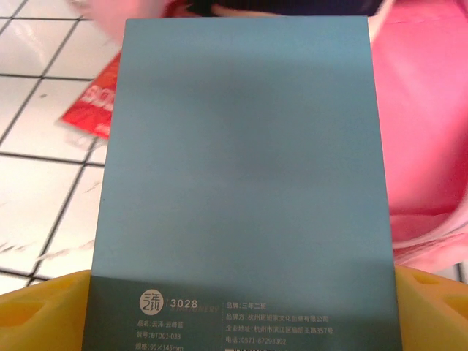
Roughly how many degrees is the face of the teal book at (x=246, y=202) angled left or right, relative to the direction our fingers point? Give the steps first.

Normal (right, down, forward): (-0.03, -0.26, -0.97)
Fingers: (0.00, -0.44, 0.90)
Result: 1° left

